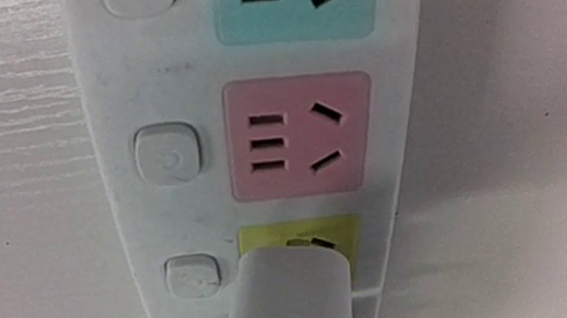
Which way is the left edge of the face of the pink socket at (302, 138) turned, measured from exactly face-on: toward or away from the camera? Toward
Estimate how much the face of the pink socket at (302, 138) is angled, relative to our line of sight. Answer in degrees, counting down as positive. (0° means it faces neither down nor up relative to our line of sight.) 31
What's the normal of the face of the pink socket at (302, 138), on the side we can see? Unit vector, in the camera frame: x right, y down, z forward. (0.15, 0.55, -0.82)
